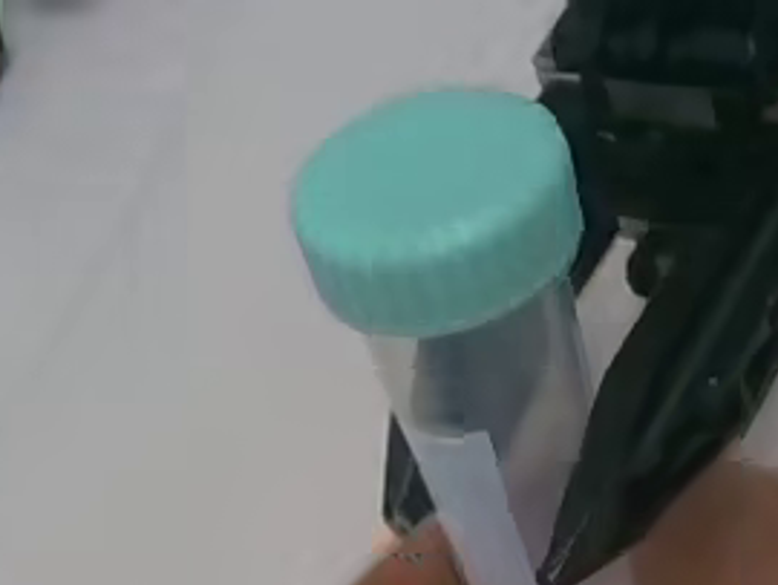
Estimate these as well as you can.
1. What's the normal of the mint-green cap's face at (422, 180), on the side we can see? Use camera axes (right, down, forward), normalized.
[-0.29, -0.72, -0.63]
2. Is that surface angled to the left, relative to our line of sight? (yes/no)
Yes
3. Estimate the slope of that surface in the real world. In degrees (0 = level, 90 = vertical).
1°
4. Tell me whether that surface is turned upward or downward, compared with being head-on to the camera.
Up
